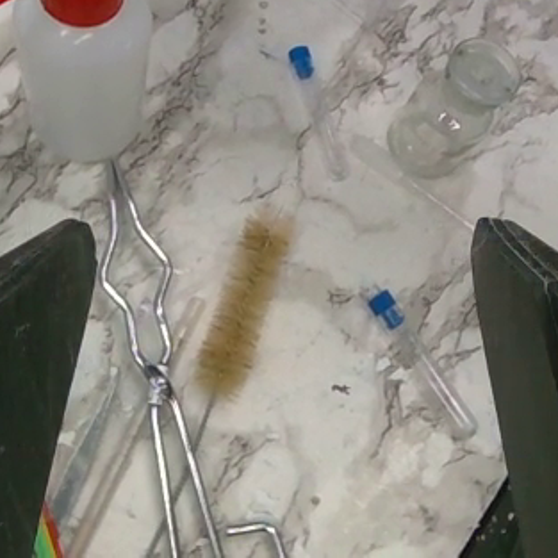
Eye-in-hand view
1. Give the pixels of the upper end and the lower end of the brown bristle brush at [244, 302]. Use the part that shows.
[275, 212] and [211, 395]
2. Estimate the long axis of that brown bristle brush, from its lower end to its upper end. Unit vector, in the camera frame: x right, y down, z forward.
x=0.30, y=-0.92, z=0.25
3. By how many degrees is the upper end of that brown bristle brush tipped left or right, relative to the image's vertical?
19 degrees right.
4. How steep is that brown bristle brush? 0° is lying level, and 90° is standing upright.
4 degrees.
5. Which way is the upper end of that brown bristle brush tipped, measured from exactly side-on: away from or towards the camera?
Away from the camera.
